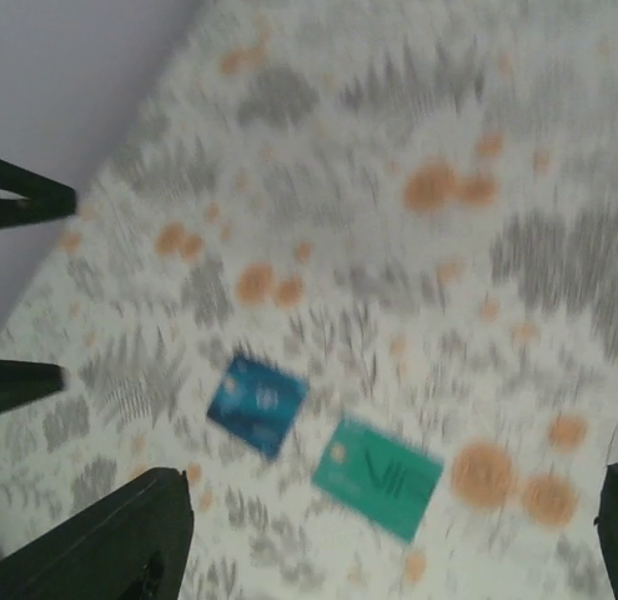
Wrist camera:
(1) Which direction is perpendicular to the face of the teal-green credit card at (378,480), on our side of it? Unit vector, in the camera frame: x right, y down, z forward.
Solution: x=-0.56, y=-0.39, z=-0.73
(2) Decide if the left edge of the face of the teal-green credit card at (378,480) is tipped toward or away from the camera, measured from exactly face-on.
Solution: away
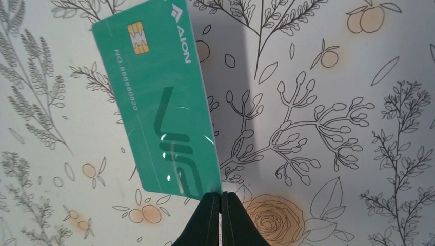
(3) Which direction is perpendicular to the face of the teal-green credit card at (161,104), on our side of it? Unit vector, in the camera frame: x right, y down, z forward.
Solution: x=-0.37, y=0.36, z=-0.86
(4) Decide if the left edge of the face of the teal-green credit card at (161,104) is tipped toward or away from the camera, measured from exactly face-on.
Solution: away
